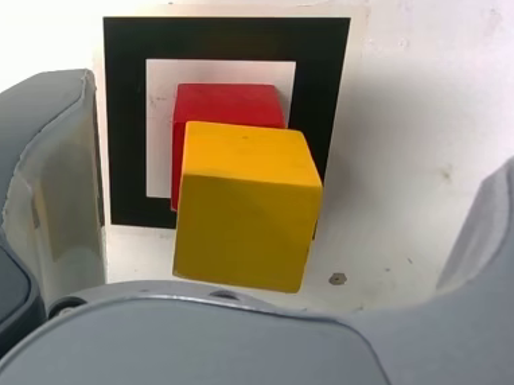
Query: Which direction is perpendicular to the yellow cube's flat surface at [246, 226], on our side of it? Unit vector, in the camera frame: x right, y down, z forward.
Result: x=0.05, y=0.52, z=-0.85
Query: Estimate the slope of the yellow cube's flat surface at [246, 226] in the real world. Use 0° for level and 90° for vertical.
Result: 2 degrees.
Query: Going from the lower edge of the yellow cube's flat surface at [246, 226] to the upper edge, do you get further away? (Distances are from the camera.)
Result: No.
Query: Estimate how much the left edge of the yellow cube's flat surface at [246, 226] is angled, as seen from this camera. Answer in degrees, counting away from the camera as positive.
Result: -2
